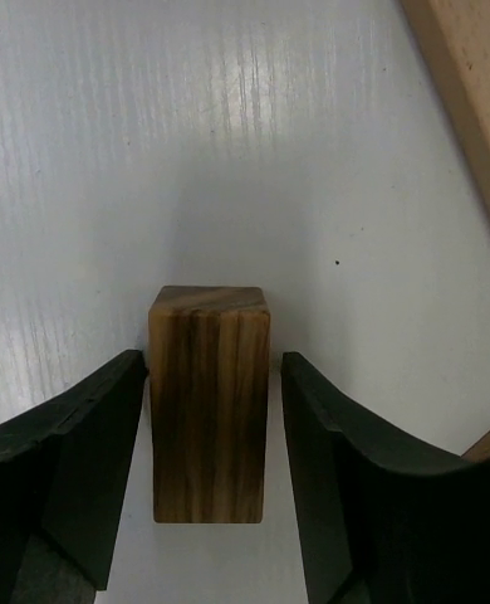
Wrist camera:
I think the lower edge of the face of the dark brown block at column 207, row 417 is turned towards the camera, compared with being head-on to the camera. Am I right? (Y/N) N
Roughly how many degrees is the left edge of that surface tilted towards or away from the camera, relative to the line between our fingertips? Towards by 1°.
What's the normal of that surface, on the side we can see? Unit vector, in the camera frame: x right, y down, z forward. [0.04, 0.23, -0.97]
